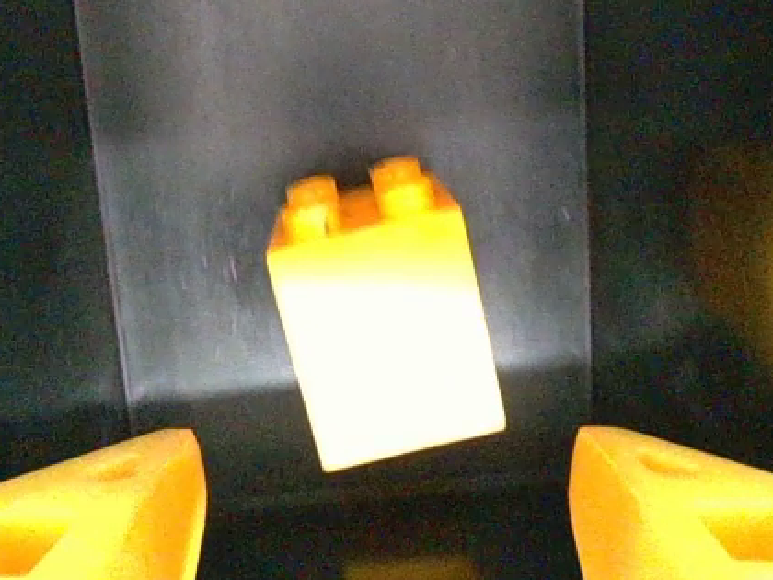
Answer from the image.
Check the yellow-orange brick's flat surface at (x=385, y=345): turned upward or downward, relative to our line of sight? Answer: downward
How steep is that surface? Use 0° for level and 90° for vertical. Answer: 1 deg
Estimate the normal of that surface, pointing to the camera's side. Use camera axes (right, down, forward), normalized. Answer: x=0.05, y=0.27, z=-0.96
